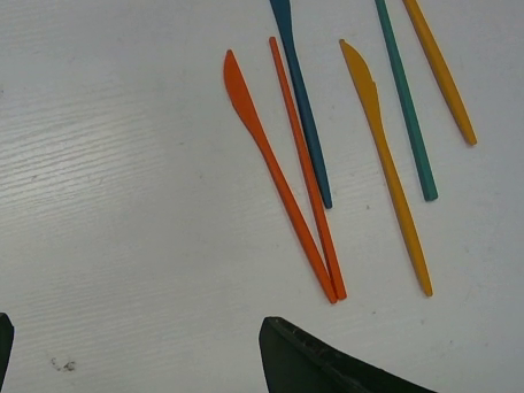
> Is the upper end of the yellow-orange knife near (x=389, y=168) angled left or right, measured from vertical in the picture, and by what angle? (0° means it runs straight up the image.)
17 degrees left
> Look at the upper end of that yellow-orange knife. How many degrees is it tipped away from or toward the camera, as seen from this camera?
5 degrees away
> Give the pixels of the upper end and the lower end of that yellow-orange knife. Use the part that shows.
(x=348, y=36) and (x=428, y=296)
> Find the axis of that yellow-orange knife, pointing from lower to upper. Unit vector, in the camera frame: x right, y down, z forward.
x=-0.30, y=-0.95, z=0.10
